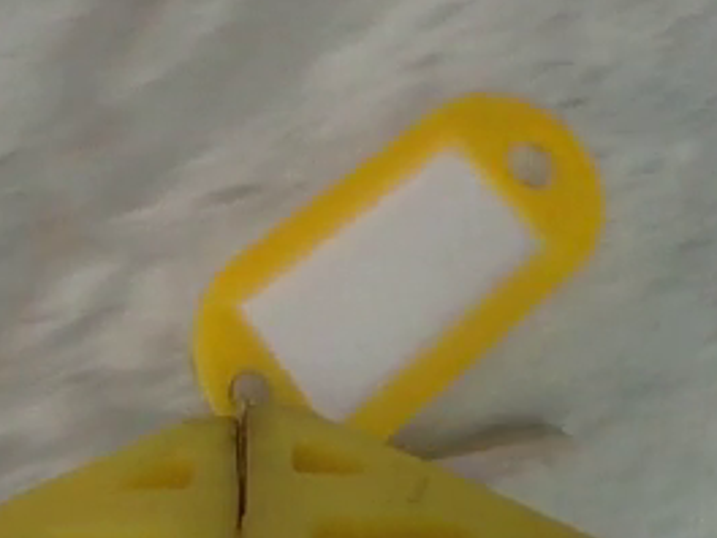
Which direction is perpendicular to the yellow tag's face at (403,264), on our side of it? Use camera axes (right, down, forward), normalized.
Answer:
(0.17, 0.00, -0.99)
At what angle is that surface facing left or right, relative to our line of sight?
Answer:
12° right
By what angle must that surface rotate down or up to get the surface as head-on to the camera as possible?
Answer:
0°
